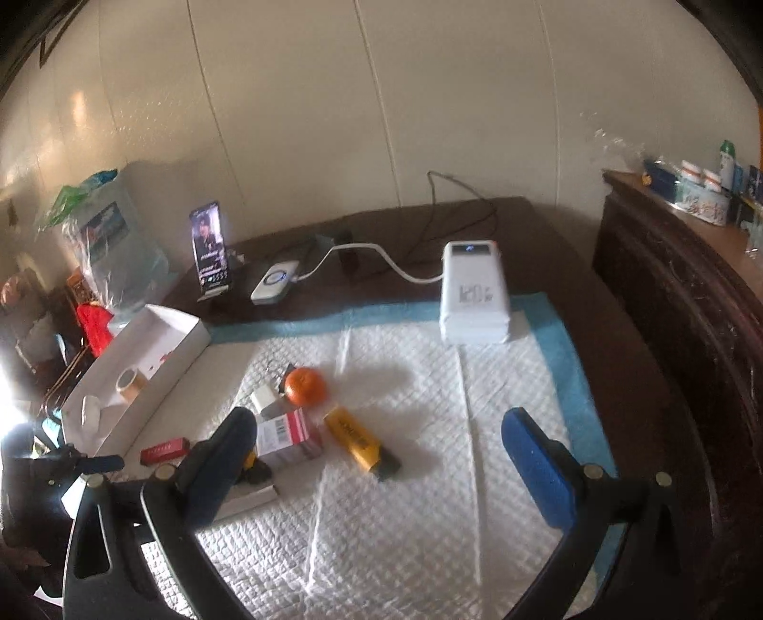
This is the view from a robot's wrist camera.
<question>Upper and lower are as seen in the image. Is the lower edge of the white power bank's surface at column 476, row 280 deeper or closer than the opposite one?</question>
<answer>Closer.</answer>
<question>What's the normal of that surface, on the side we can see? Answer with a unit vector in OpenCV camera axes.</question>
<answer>[-0.21, -0.76, -0.61]</answer>
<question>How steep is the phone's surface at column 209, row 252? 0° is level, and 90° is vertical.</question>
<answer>62 degrees.</answer>
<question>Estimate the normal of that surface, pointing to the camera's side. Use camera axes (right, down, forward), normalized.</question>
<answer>[-0.04, 0.19, -0.98]</answer>
